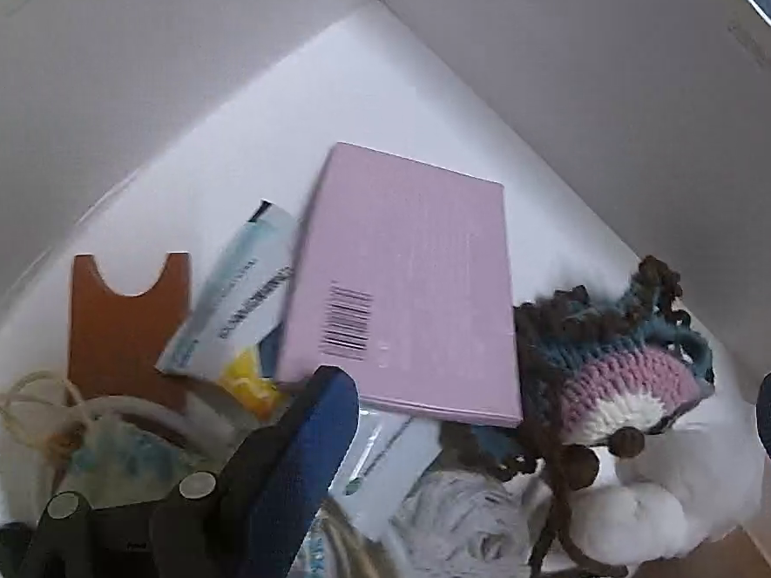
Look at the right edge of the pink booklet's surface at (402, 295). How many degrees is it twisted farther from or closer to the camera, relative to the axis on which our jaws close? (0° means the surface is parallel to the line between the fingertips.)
farther by 25°
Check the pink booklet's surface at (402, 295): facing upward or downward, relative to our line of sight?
up
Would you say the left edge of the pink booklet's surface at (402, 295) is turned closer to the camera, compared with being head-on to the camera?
yes
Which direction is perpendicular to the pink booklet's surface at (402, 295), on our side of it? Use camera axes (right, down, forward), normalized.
(0.20, -0.57, -0.80)
